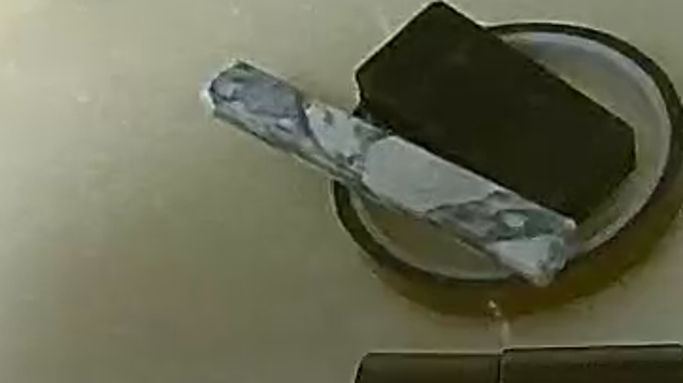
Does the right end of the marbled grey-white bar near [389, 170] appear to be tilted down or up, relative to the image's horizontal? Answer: Down.
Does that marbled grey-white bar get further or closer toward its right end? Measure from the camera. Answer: Closer.
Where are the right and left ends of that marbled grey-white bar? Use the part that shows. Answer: [570, 258] and [208, 81]
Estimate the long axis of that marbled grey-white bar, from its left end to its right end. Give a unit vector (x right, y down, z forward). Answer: [0.69, 0.36, -0.63]
